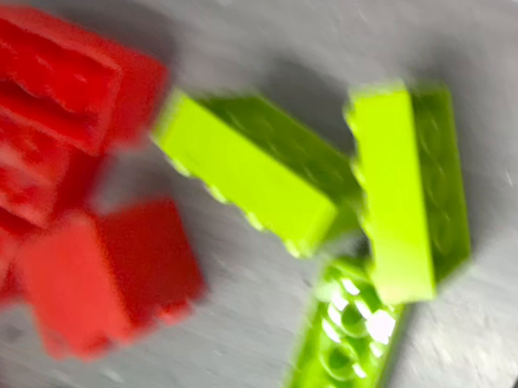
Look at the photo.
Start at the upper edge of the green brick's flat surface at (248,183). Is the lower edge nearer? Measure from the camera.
no

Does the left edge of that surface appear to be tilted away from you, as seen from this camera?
yes

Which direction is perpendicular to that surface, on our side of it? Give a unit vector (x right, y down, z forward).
x=-0.65, y=0.19, z=-0.73

